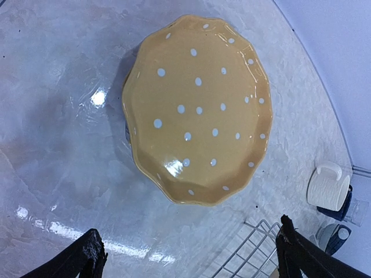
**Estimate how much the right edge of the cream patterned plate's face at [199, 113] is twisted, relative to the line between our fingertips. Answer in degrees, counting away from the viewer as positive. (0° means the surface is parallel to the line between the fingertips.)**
35

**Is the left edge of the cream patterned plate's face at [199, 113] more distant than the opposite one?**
no

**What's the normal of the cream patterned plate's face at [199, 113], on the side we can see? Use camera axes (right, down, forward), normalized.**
[0.57, 0.11, -0.81]

